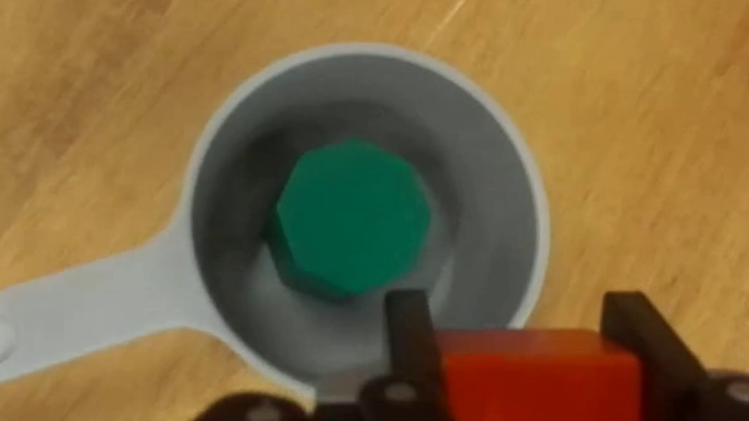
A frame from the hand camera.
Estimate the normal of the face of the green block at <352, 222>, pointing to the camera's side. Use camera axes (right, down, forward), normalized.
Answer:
(0.18, -0.12, -0.98)
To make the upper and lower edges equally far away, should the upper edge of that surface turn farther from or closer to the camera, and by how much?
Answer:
turn it closer to the camera by 7 deg
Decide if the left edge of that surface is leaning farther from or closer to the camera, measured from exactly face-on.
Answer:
closer
